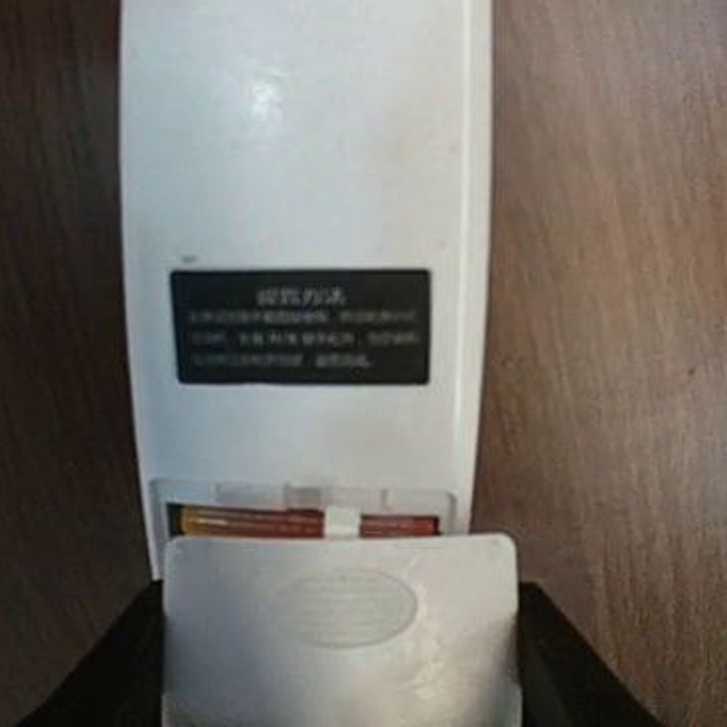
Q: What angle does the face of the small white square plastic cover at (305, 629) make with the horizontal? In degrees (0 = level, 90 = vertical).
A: 35°
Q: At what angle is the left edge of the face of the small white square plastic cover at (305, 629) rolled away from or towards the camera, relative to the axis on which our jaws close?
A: 1° away from the camera
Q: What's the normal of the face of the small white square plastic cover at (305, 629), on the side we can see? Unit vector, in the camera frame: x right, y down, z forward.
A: [0.02, -0.29, -0.96]
